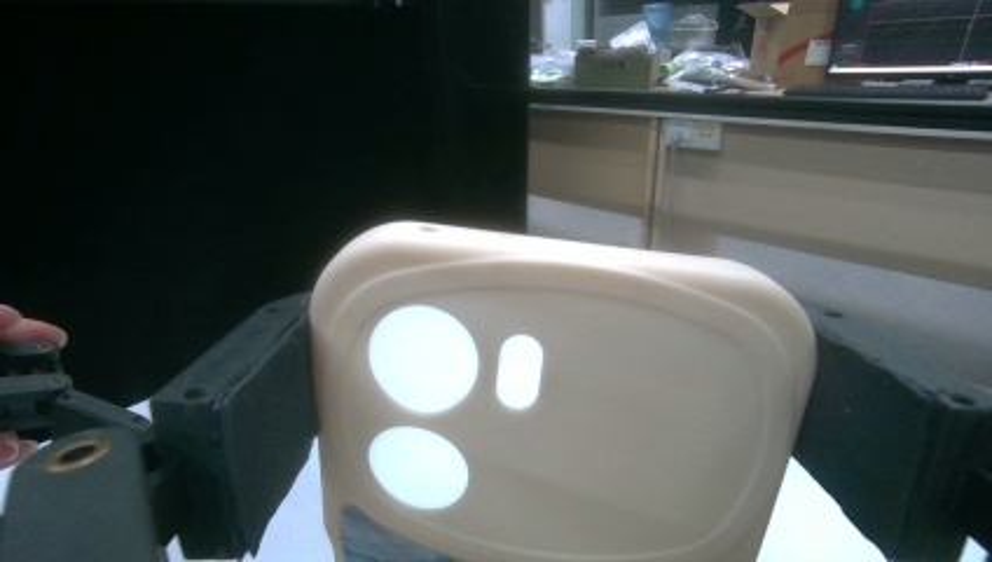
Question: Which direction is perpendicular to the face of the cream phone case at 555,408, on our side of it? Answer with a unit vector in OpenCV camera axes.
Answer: [-0.13, 0.22, -0.97]

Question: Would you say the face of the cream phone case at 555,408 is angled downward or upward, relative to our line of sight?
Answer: downward

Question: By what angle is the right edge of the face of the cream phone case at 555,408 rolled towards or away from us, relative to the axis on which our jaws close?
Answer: 8° towards us

